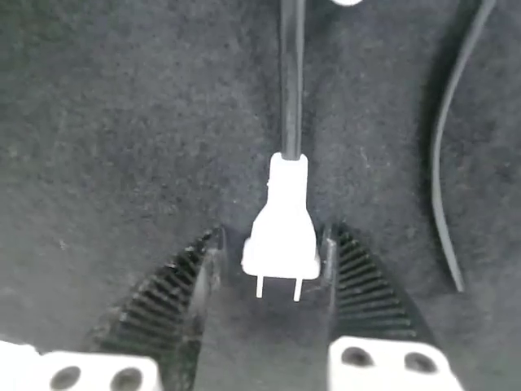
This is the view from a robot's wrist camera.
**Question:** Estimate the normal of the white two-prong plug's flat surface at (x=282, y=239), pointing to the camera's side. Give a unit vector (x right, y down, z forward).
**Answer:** (-0.11, 0.29, -0.95)

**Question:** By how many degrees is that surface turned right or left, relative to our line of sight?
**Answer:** Left by 3 degrees

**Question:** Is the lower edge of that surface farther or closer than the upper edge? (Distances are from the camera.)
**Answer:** Farther

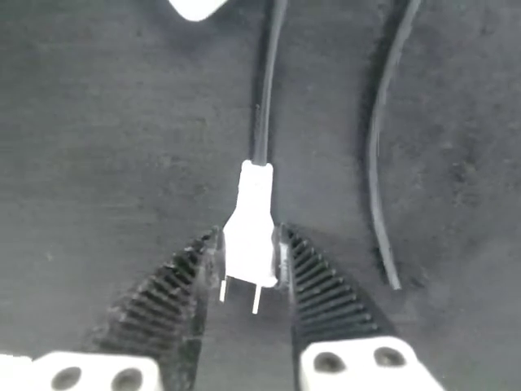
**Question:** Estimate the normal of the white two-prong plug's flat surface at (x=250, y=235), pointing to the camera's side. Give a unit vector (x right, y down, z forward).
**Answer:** (-0.06, 0.41, -0.91)

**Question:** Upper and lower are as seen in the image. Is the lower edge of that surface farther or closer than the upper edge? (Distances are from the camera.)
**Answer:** Farther

